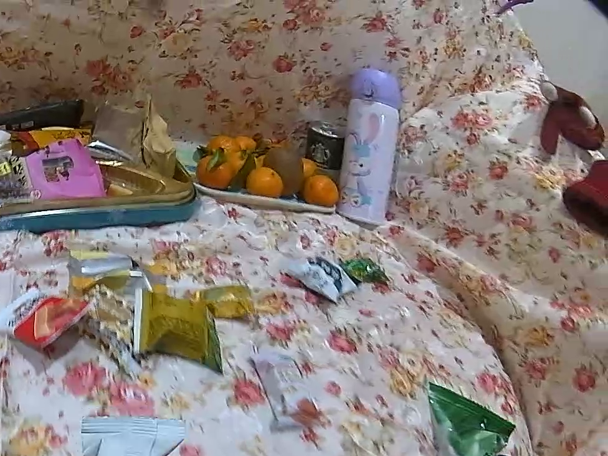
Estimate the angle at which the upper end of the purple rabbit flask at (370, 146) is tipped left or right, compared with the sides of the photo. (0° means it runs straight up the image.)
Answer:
right by 5°
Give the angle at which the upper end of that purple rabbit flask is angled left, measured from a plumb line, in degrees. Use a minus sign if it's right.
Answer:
15
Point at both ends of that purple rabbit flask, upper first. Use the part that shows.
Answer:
(375, 70) and (361, 222)
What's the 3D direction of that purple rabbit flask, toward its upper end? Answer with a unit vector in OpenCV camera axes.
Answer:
(0.16, -0.98, -0.15)
